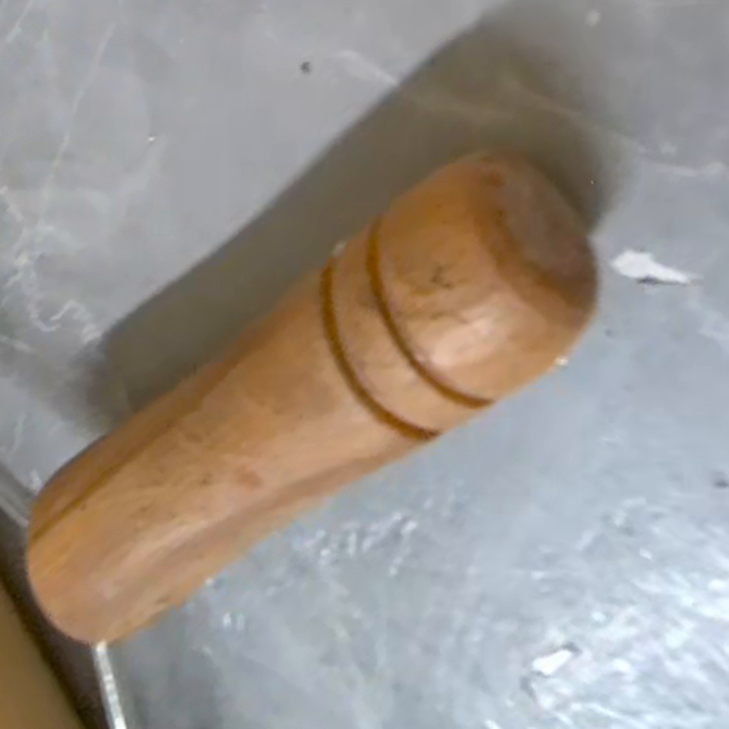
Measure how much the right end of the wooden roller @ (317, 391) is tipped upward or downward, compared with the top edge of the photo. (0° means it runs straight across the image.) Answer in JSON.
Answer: {"direction": "up", "degrees": 36}
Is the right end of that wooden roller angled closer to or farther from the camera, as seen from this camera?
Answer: Closer
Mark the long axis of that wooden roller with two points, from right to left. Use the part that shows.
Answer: (570, 207) and (35, 596)
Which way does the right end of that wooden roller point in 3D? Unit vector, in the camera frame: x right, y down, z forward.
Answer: [0.67, -0.42, -0.62]
